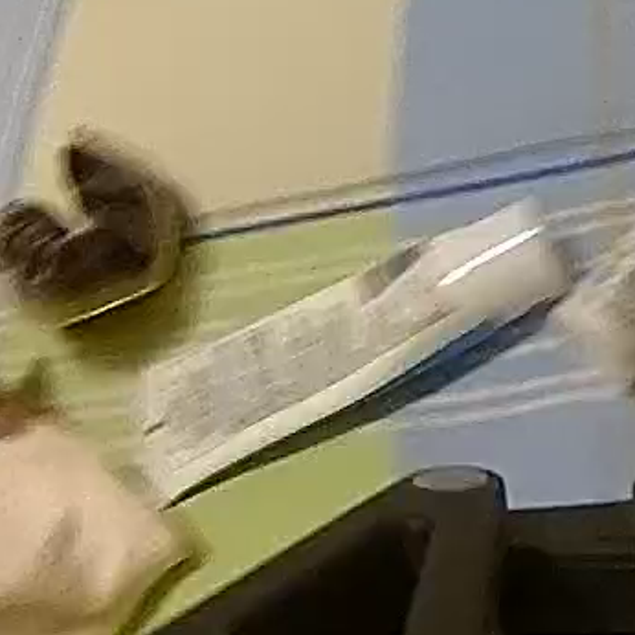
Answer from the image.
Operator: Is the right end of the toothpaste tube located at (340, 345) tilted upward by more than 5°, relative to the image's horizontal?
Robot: yes
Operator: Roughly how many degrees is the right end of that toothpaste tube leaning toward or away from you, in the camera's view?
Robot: 21° toward me
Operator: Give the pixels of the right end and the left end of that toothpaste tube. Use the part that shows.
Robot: (553, 236) and (132, 455)
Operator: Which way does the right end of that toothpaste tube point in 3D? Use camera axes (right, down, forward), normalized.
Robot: x=0.83, y=-0.42, z=-0.36
